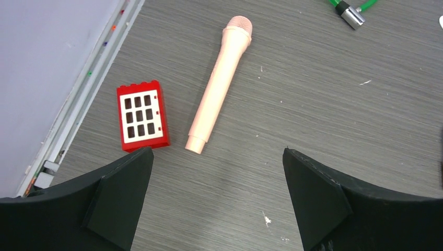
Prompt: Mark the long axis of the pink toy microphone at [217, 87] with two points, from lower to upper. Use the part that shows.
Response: [192, 151] and [245, 17]

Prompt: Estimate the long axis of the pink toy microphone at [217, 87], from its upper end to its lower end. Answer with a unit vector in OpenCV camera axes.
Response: x=-0.35, y=0.92, z=-0.18

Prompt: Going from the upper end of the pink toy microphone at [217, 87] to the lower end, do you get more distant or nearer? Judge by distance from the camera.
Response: Nearer.

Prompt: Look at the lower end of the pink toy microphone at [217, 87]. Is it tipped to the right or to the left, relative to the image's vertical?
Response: To the left.

